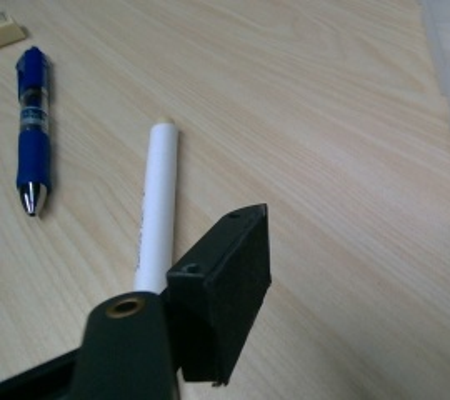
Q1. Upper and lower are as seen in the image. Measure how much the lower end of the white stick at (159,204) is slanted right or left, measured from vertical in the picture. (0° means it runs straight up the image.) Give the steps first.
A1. Ends: lower (152,292); upper (166,118)
Result: left by 5 degrees

